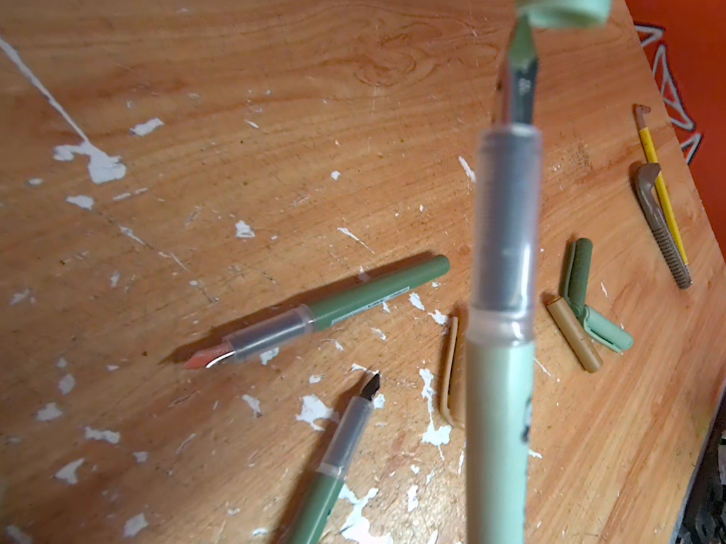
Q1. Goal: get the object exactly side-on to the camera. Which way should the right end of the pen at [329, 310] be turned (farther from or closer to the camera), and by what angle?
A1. Turn it 28° closer to the camera

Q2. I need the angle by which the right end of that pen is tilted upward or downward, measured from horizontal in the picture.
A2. 22° upward

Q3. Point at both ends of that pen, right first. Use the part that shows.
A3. [449, 262] and [185, 369]

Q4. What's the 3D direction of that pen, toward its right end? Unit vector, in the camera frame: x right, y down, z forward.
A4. (0.81, -0.29, 0.51)

